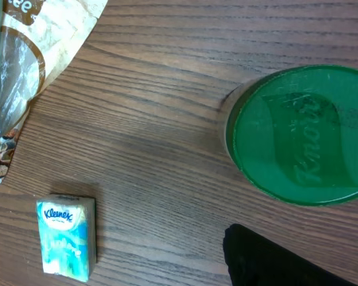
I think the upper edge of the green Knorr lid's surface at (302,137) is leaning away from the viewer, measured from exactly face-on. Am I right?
Nope
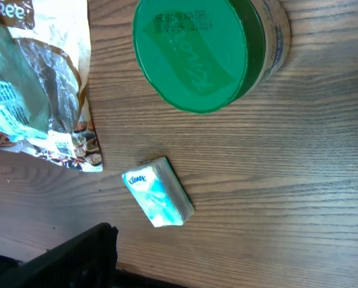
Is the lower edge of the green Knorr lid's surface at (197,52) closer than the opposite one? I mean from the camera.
Nope
